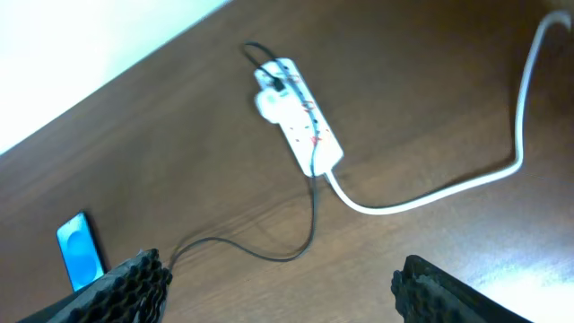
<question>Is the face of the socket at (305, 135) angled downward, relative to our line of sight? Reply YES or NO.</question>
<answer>NO</answer>
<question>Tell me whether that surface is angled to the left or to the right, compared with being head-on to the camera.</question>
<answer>left</answer>
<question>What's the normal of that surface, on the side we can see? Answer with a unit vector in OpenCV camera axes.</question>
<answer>[-0.22, -0.18, -0.96]</answer>
